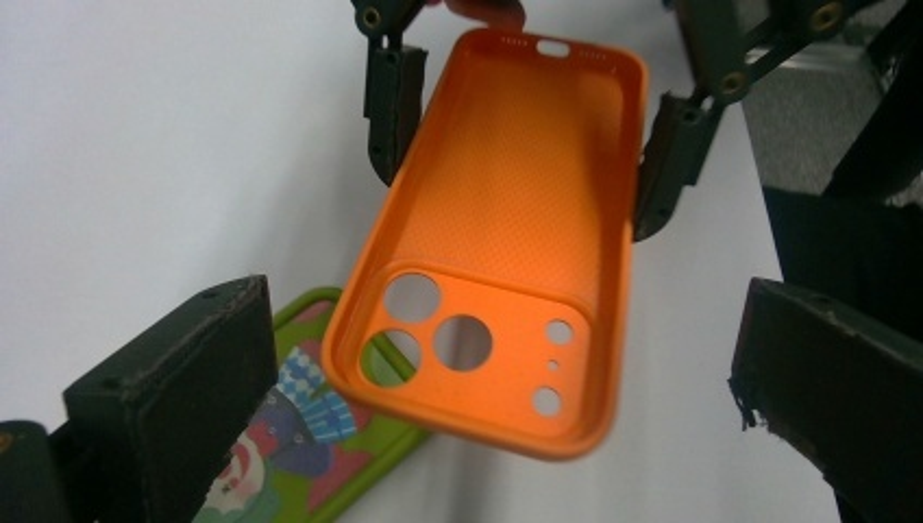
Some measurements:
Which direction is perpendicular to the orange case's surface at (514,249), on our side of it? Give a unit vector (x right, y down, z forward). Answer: x=0.01, y=-0.47, z=-0.88
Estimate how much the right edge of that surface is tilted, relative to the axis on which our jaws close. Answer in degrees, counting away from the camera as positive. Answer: 1
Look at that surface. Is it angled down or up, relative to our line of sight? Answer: up
